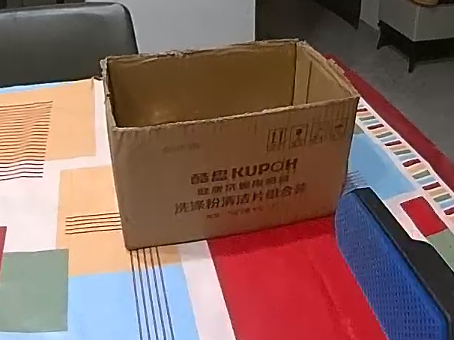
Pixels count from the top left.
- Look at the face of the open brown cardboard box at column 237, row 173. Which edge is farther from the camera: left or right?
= Right.
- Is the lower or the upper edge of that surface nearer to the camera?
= Upper.
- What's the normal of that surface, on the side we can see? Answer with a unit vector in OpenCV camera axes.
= (0.25, 0.62, -0.74)
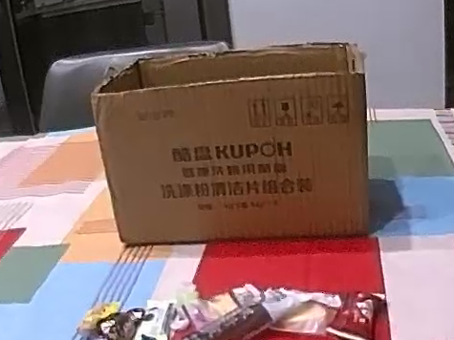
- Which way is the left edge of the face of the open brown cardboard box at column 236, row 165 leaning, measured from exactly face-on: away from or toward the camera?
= Away.
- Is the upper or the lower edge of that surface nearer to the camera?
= Upper.
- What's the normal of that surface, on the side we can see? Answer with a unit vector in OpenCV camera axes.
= (-0.15, 0.41, -0.90)
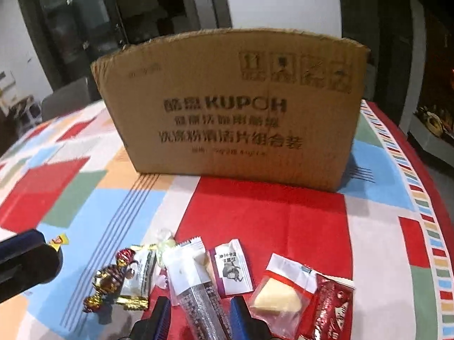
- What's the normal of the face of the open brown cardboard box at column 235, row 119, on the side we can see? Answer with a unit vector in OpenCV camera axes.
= (-0.21, 0.64, -0.74)
